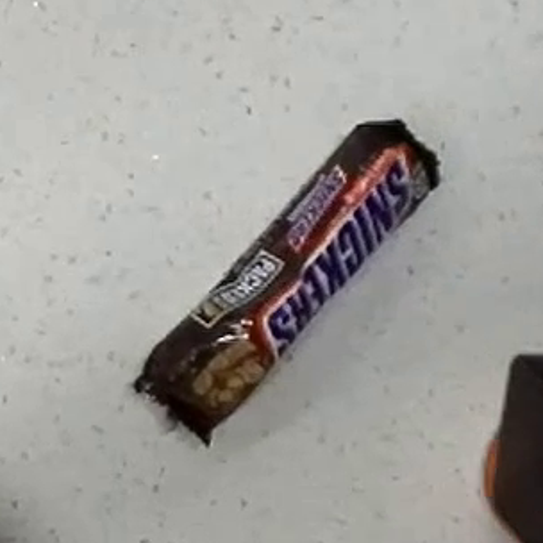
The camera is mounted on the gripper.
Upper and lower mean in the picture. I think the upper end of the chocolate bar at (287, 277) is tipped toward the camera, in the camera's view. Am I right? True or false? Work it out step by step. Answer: Ends: upper (416, 134); lower (164, 413)
Axis, lower to upper (right, down, forward): [0.63, -0.73, 0.26]
Result: False
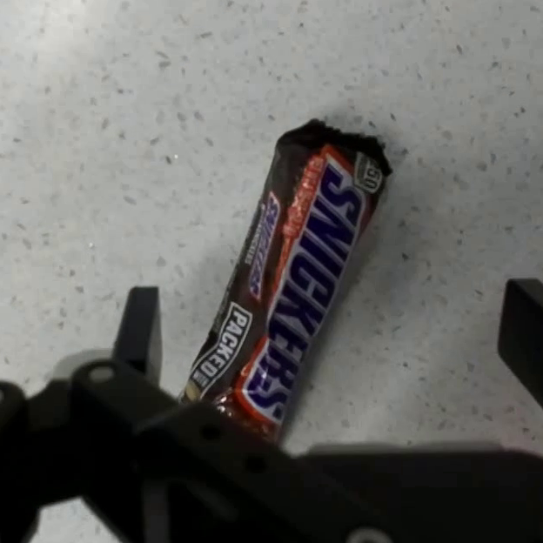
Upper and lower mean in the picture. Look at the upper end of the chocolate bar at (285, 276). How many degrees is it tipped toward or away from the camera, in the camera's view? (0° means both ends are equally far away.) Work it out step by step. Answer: Ends: upper (336, 126); lower (234, 426)
Axis, lower to upper (right, down, forward): [0.32, -0.95, 0.02]
Result: 1 deg away
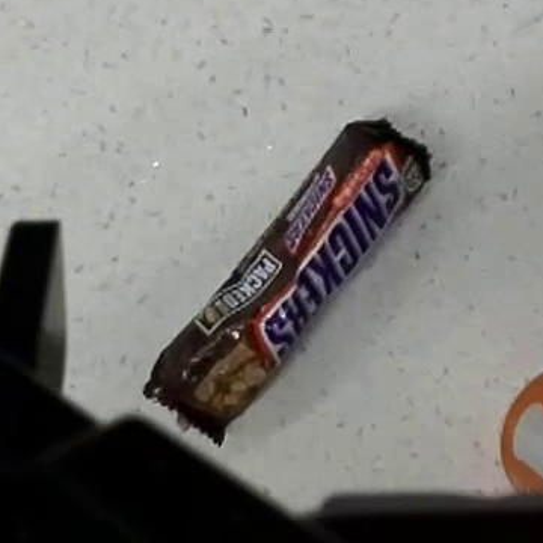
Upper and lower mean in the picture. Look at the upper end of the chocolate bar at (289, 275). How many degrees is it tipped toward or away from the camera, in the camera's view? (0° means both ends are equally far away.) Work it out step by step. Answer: Ends: upper (400, 129); lower (177, 422)
Axis, lower to upper (right, down, forward): [0.61, -0.79, -0.01]
Result: 0 deg
